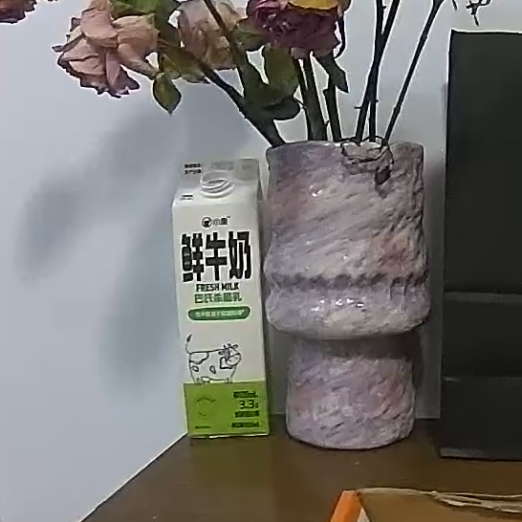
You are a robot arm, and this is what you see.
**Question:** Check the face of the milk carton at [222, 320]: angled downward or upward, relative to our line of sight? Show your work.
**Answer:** Normal (right, down, forward): [-0.11, 0.07, -0.99]
Result: down

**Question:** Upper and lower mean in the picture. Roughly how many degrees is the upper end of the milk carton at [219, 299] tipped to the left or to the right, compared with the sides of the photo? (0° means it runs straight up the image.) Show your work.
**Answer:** Ends: upper [213, 161]; lower [230, 437]
Result: left by 4 degrees

